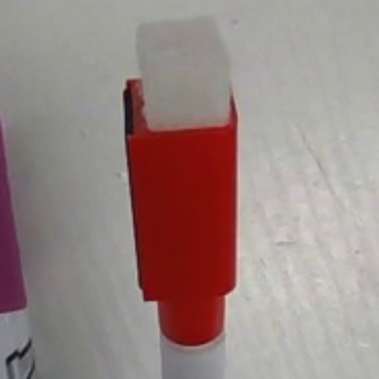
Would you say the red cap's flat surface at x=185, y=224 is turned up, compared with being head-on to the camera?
No.
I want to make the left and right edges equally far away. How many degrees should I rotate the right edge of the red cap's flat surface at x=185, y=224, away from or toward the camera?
Turn it toward the camera by 2 degrees.
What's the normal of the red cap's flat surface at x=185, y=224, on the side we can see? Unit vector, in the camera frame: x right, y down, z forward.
x=0.03, y=0.50, z=-0.87
